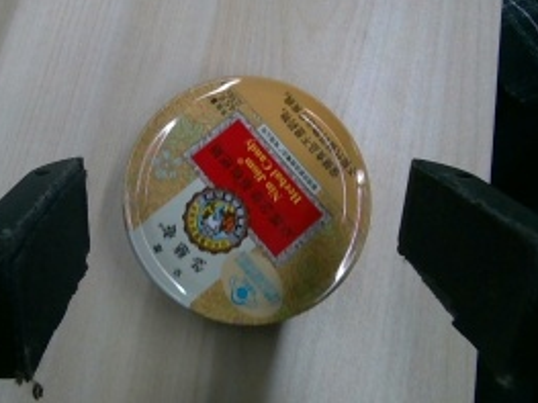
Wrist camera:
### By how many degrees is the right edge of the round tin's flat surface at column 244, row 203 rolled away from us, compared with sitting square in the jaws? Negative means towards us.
3

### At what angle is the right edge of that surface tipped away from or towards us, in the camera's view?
away by 7 degrees

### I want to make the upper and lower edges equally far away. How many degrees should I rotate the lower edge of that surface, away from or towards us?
turn it away from us by 6 degrees

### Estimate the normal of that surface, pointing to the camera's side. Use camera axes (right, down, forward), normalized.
x=0.18, y=-0.11, z=-0.98

